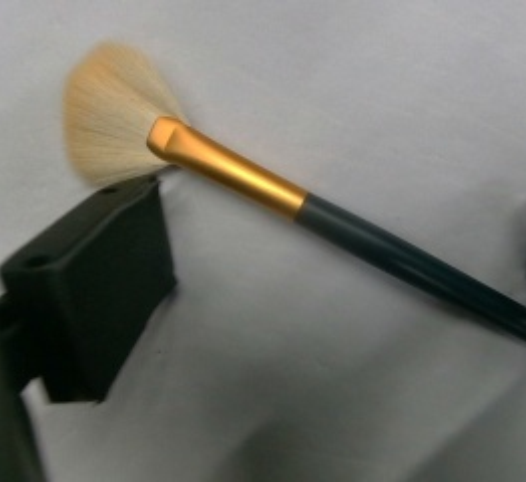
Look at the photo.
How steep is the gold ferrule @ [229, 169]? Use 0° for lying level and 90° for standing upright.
1 degree

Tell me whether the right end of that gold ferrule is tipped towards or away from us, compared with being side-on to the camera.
Towards us

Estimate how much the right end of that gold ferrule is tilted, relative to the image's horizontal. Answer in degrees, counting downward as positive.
28

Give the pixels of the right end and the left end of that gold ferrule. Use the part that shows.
[300, 206] and [152, 128]

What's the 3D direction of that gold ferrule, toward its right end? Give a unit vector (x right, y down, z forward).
[0.88, 0.47, -0.13]

